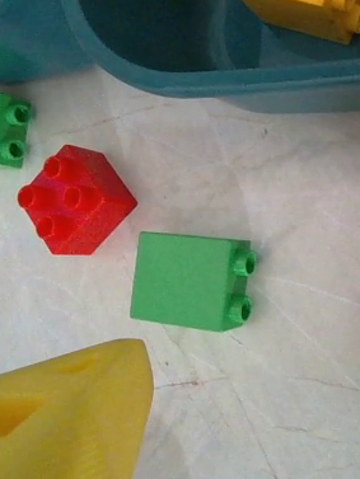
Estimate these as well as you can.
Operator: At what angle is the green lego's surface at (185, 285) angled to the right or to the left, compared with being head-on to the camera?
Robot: 33° to the left
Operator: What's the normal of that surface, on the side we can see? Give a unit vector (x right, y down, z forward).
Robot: [-0.56, -0.02, -0.83]
